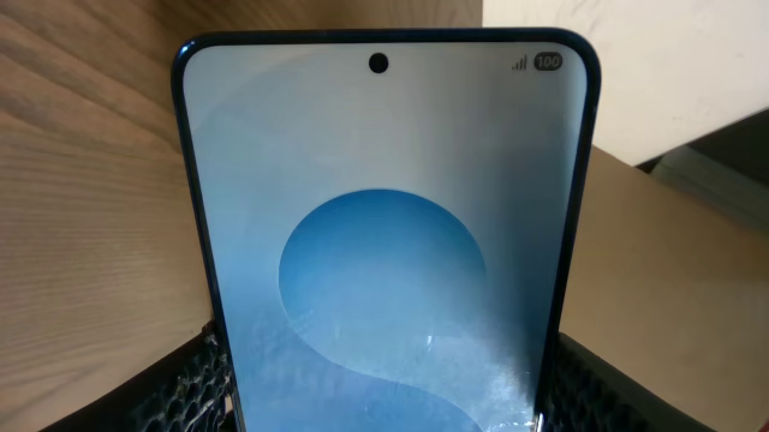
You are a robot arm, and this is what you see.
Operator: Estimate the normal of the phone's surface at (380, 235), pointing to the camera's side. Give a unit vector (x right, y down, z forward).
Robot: [-0.06, 0.33, -0.94]
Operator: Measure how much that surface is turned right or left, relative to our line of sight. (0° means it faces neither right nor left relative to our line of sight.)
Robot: 4° left
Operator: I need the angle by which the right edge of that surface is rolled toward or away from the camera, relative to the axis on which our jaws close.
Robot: 3° toward
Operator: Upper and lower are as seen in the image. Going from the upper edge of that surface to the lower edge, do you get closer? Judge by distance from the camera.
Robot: nope
